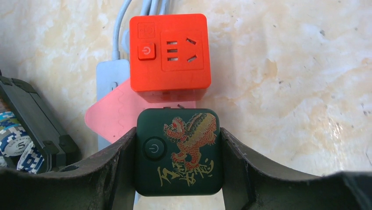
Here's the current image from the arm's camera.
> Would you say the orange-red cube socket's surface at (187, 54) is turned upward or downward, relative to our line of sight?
Up
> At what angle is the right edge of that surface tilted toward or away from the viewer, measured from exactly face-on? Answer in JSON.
{"direction": "away", "degrees": 6}
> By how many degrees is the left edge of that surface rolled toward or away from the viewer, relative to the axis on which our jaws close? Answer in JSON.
{"direction": "toward", "degrees": 4}
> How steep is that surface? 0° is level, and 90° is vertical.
27°
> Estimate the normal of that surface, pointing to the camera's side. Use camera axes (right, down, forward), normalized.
[0.08, -0.19, -0.98]
